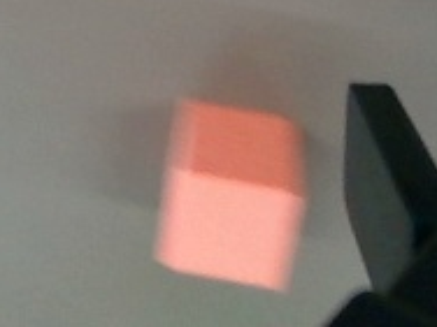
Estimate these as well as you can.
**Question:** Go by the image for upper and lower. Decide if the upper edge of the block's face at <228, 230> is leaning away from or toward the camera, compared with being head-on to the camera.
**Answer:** toward

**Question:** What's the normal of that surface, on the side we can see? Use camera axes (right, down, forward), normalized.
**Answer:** (-0.01, 0.61, -0.79)

